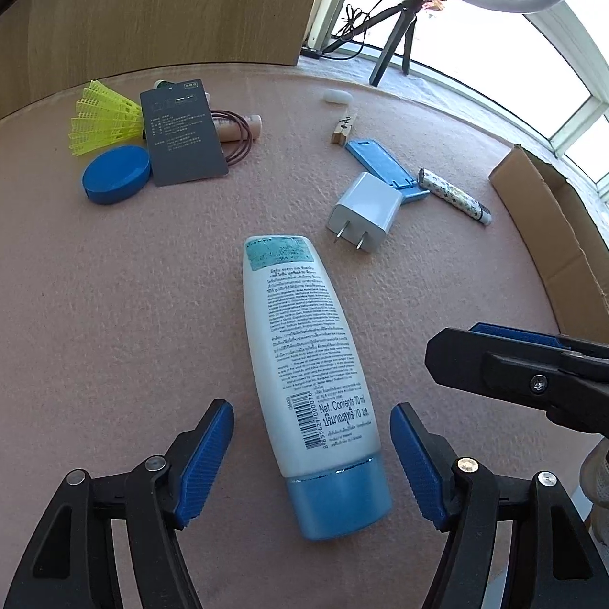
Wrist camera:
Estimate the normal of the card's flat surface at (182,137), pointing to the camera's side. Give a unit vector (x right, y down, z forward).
(0.28, -0.03, -0.96)
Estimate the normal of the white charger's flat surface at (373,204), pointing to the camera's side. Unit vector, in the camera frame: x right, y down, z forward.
(0.25, -0.43, -0.87)
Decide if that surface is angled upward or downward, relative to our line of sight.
Up
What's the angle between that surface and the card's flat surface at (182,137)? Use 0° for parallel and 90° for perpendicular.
24 degrees
